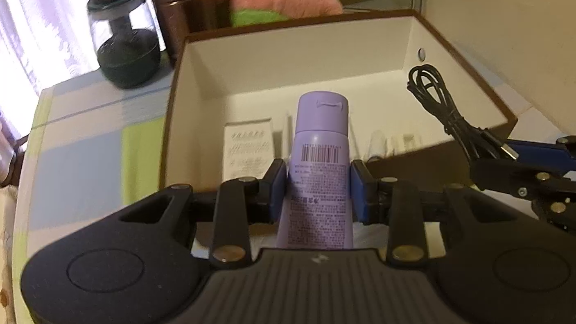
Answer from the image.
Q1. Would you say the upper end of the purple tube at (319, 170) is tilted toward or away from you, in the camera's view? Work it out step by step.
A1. Ends: upper (320, 91); lower (318, 249)
Axis, lower to upper (right, down, forward): [0.05, -0.96, 0.29]
Result: Away.

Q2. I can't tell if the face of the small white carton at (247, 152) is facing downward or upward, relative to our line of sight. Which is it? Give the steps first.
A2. Normal (right, down, forward): [-0.07, -0.59, -0.80]
Result: Up.

